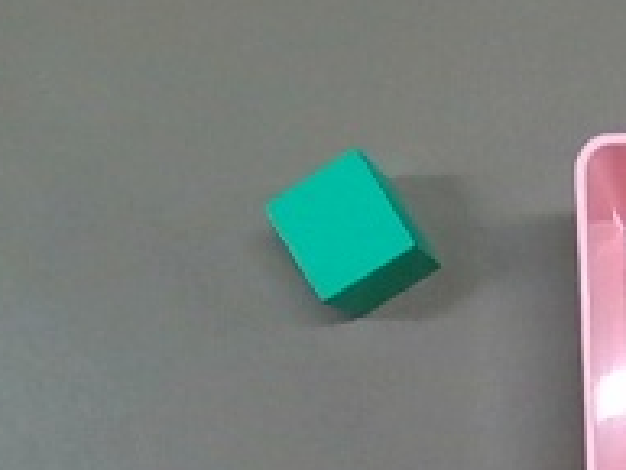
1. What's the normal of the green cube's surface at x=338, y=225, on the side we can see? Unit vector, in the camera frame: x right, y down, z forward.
(-0.32, -0.15, -0.94)
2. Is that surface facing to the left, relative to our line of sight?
yep
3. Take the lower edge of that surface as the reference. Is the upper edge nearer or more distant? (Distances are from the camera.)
more distant
